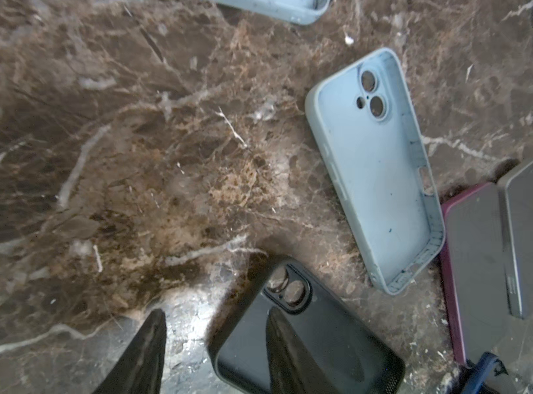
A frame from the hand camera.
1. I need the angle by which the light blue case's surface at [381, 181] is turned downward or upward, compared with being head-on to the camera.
Downward by 1 deg.
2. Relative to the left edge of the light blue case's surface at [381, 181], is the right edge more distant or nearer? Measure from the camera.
More distant.
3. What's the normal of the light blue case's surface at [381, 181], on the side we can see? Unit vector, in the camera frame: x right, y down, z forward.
(0.51, 0.06, -0.86)
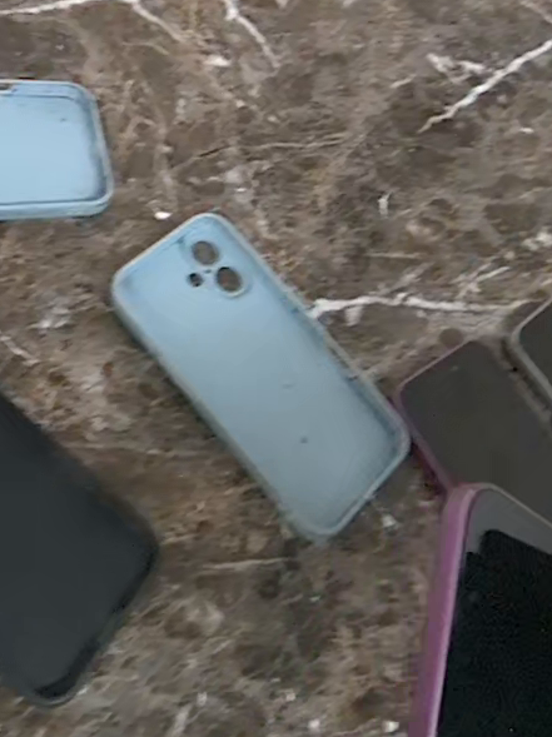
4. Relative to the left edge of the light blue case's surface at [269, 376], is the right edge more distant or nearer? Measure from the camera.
More distant.
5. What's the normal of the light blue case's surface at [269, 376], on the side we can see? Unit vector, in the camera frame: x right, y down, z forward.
(0.35, -0.41, -0.84)
